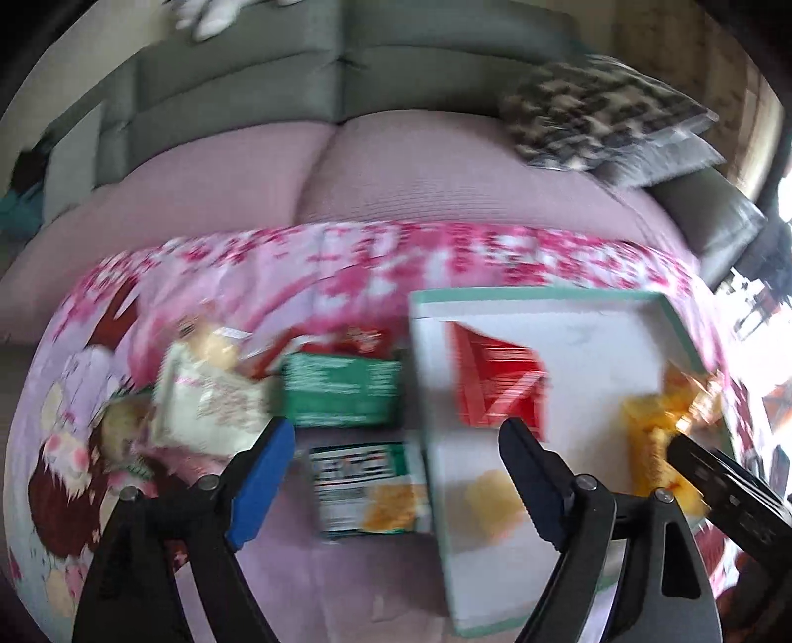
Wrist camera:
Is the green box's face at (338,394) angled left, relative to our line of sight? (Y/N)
N
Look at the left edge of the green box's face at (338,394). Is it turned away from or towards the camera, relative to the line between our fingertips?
Towards.
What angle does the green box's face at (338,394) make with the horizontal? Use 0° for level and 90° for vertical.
34°.
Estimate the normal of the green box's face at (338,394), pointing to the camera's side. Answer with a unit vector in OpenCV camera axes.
(0.46, -0.23, -0.86)
